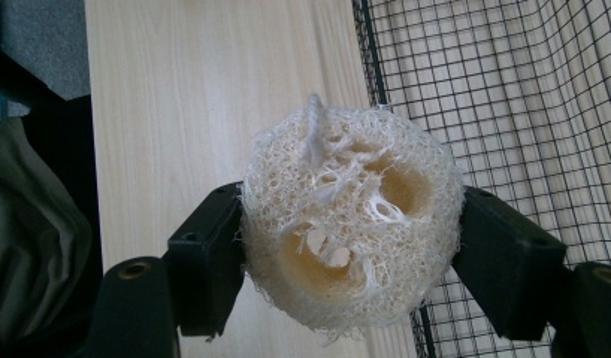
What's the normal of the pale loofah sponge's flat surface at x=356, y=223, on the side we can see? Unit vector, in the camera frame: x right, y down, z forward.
x=-0.09, y=0.07, z=-0.99

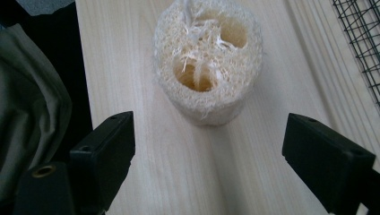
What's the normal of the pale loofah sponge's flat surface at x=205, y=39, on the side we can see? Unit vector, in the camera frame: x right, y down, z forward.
x=0.02, y=-0.03, z=-1.00

